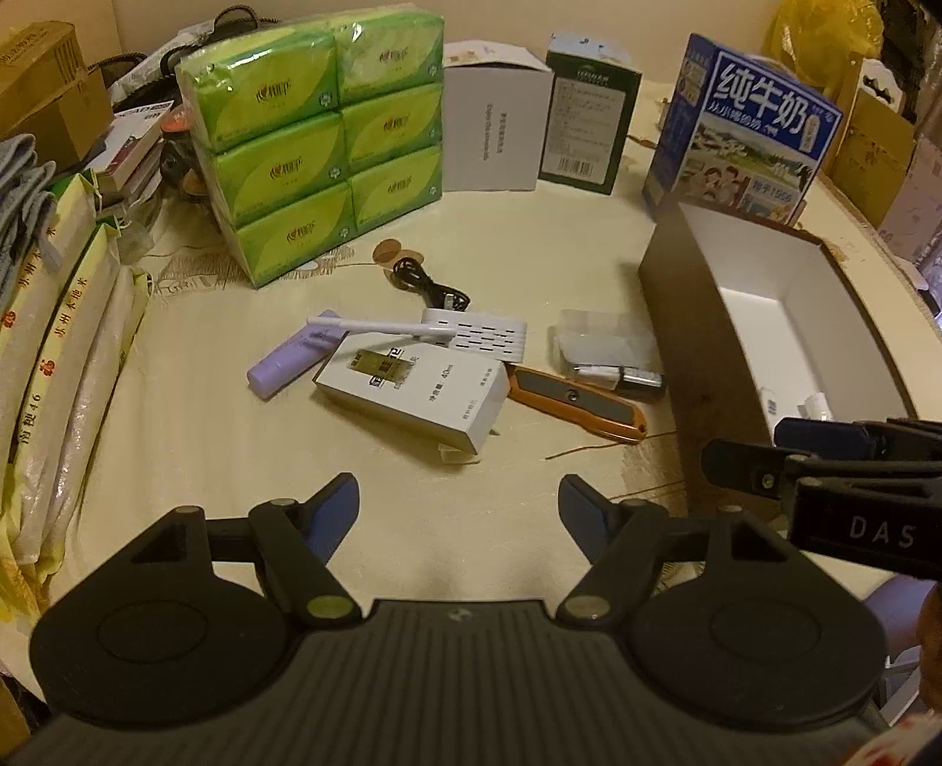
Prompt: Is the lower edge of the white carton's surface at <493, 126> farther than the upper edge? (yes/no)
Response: Yes.

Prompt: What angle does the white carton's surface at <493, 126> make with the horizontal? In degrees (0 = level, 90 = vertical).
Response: 89 deg.

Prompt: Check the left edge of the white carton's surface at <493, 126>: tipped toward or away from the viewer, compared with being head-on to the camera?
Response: Toward the viewer.

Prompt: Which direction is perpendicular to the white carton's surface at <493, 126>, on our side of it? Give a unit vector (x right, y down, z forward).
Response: [0.15, 0.82, -0.55]

